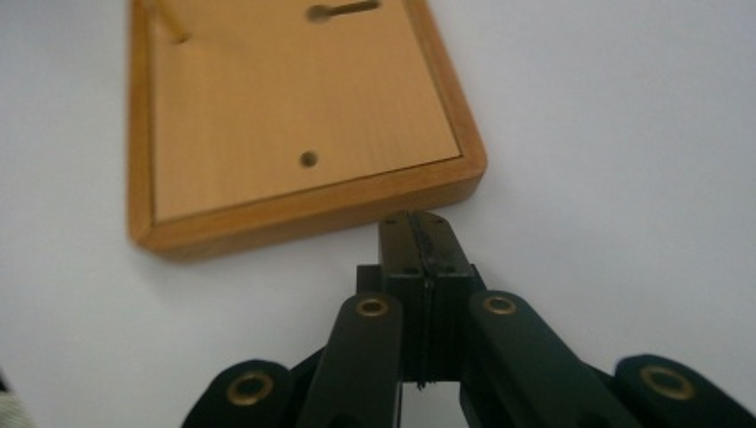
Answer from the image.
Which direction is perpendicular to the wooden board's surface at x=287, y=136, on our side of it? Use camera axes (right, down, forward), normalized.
(0.00, -0.36, -0.93)
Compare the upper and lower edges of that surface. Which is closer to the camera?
lower
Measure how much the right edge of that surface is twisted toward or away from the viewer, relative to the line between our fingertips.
toward by 1 degree
